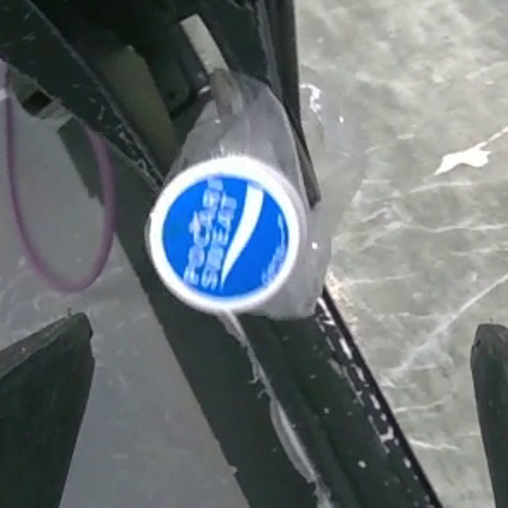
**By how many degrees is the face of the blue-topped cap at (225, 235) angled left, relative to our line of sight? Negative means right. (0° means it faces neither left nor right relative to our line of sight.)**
10

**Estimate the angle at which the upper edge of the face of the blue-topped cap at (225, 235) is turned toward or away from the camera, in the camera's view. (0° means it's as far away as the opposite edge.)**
toward the camera by 5 degrees

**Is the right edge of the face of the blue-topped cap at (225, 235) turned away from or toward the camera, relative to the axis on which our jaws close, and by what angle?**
toward the camera by 3 degrees

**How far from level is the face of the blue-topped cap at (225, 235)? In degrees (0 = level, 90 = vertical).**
19 degrees

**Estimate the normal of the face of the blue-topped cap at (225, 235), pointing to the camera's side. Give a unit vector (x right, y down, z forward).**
x=-0.13, y=0.11, z=-0.98

